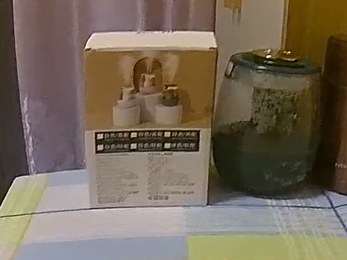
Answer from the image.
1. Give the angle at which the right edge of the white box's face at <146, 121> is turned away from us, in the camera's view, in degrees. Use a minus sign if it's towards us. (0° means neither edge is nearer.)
-2
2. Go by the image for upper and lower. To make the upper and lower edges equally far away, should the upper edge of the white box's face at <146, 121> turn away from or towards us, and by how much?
Turn it away from us by 16 degrees.
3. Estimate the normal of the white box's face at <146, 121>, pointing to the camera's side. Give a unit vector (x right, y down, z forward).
x=0.00, y=0.29, z=-0.96
